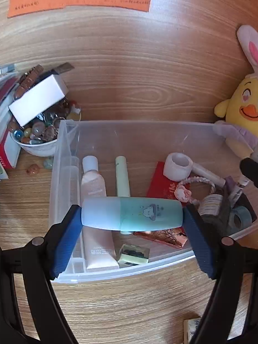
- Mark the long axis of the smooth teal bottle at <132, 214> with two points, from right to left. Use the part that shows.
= <182, 213> and <81, 212>
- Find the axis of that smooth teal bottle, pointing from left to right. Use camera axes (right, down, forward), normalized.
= [1.00, 0.03, 0.02]
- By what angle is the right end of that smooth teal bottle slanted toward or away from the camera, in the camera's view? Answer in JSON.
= {"direction": "away", "degrees": 3}
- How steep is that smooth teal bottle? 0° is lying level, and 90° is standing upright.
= 5°
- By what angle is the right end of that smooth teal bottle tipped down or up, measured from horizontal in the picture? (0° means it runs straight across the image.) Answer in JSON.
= {"direction": "down", "degrees": 1}
